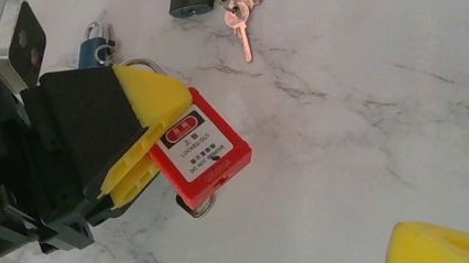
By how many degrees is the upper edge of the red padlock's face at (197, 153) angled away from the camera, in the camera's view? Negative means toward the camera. 18
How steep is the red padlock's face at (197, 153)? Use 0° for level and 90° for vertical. 34 degrees
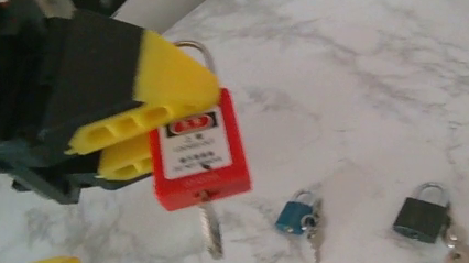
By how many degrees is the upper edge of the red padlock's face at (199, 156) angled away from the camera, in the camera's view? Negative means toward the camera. 25
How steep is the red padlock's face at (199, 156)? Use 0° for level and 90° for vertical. 27 degrees
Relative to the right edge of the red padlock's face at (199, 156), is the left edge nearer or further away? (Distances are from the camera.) Further away
